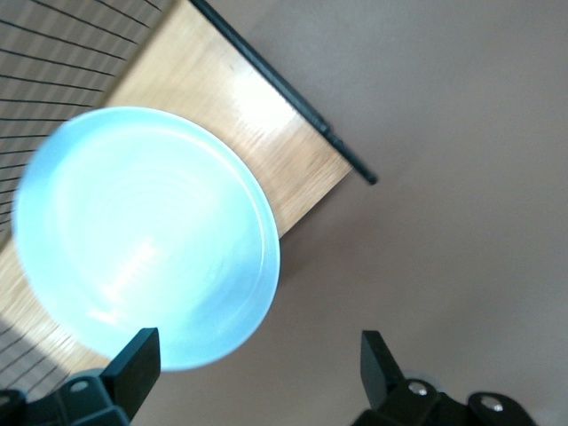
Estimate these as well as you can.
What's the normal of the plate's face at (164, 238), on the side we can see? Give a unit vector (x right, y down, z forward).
[-0.11, 0.24, -0.96]
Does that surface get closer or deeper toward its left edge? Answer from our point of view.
deeper
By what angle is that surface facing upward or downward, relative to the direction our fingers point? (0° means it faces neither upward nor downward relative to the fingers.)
downward by 8°
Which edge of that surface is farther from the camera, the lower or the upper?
the lower edge
